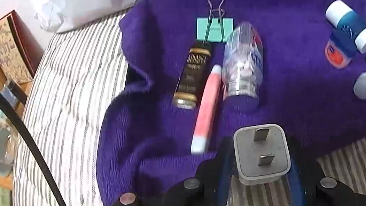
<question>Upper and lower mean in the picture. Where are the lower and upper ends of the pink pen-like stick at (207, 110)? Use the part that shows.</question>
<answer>(197, 155) and (219, 65)</answer>
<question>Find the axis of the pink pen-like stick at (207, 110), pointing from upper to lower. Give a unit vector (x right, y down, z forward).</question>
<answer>x=-0.28, y=0.85, z=-0.45</answer>
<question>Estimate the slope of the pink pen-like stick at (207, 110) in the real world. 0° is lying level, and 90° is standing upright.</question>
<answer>2°</answer>
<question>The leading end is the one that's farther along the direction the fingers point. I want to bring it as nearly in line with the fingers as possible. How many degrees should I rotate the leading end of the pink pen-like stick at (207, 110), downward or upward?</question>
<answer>Turn it downward by 39°</answer>
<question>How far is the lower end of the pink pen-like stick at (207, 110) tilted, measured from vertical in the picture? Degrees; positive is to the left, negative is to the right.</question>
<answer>14</answer>
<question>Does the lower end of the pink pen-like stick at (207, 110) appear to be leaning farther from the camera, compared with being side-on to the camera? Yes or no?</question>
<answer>No</answer>
